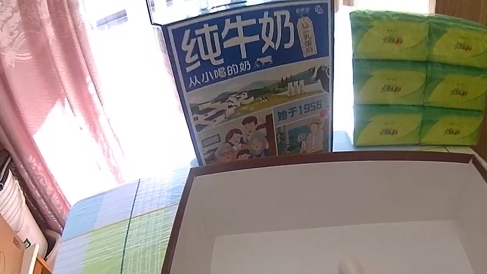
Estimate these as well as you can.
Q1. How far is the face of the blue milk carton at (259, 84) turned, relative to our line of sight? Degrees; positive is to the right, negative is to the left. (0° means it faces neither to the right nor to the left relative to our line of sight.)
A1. 26

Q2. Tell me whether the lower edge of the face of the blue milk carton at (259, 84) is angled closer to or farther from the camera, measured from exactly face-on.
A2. Farther

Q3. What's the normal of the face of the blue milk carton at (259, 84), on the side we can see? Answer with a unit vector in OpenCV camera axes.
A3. [0.39, 0.38, -0.84]

